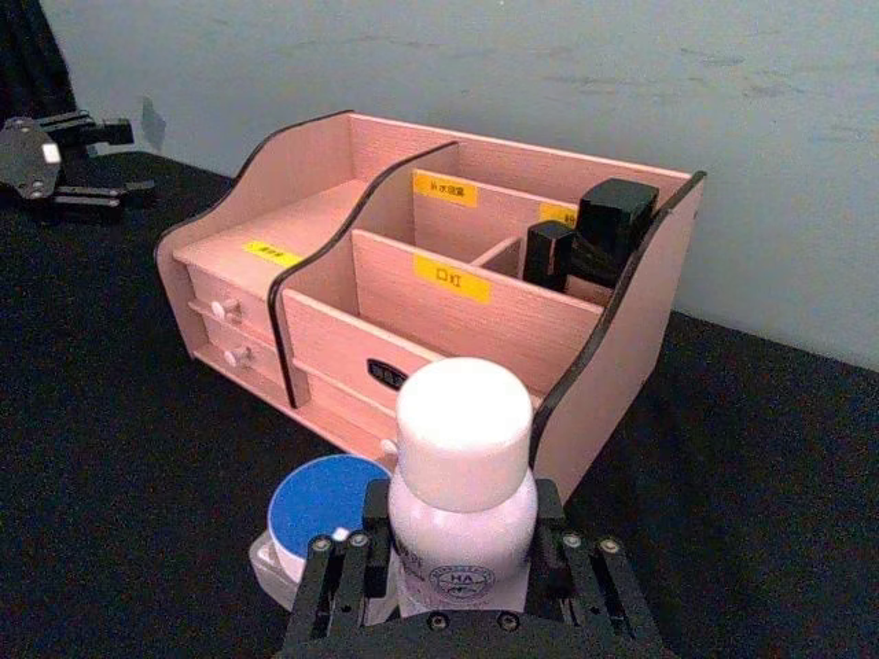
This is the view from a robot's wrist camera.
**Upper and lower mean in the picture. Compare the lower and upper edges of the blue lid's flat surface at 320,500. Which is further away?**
The upper edge

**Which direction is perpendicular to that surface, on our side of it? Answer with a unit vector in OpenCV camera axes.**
x=-0.04, y=-0.83, z=-0.56

